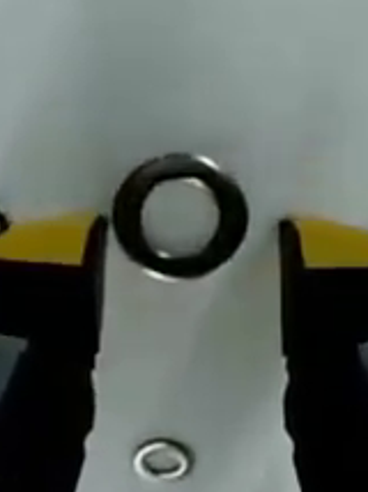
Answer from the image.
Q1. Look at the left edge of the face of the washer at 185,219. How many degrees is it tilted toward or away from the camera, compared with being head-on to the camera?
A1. 0°

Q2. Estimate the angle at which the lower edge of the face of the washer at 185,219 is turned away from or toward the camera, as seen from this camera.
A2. 11° away from the camera

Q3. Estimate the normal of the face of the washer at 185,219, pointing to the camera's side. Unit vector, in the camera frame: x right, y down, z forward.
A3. x=0.00, y=0.25, z=-0.97

